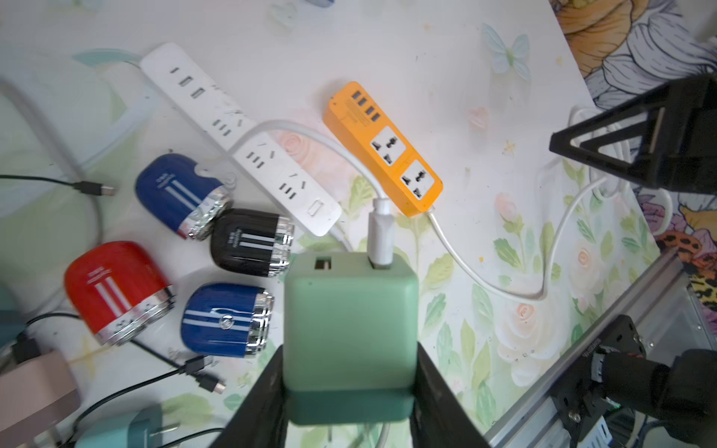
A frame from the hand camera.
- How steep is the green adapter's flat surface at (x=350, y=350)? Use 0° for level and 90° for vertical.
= 18 degrees.
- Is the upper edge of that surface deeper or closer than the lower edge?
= Closer.
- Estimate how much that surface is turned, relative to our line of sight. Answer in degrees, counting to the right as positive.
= 6
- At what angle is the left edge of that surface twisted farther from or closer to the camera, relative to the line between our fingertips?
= 5 degrees closer.
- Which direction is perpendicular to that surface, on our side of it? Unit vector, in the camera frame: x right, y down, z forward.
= x=0.12, y=0.08, z=-0.99
